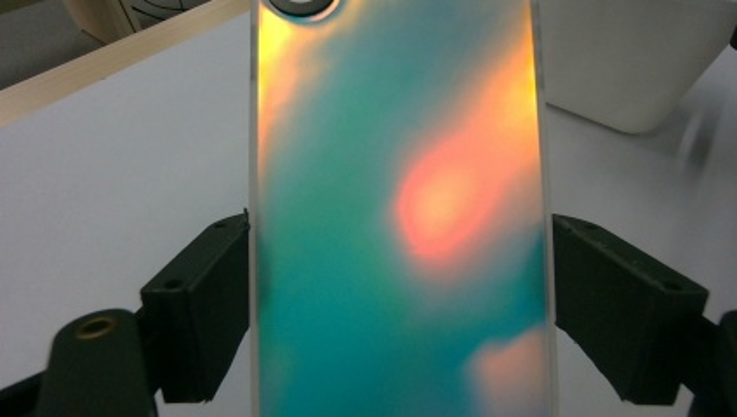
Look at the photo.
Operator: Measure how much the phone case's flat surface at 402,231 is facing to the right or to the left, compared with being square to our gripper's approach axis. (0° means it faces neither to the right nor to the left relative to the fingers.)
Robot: To the left by 2 degrees.
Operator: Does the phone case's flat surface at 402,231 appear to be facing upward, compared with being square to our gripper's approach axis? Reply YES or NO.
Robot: YES
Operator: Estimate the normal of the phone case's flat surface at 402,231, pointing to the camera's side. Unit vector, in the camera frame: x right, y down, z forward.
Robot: [-0.03, -0.01, -1.00]
